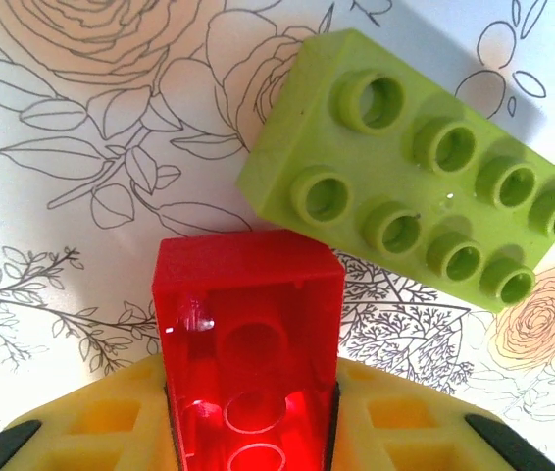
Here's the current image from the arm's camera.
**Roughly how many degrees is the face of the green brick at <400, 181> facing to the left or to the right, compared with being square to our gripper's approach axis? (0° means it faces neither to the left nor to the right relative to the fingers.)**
12 degrees right

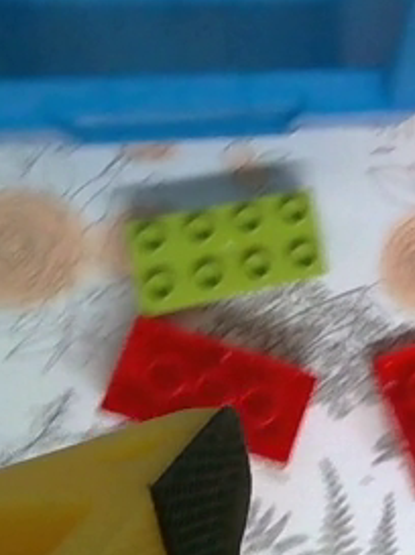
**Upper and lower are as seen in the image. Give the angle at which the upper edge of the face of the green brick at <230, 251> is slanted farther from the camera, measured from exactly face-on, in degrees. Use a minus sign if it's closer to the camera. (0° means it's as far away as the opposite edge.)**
2

